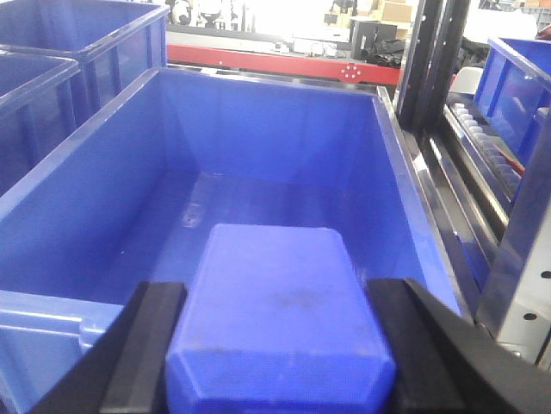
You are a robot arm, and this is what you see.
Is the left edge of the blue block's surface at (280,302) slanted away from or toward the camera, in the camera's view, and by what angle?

toward by 5°

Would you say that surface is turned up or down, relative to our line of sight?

up

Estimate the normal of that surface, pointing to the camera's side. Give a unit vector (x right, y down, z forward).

(0.05, -0.90, -0.43)

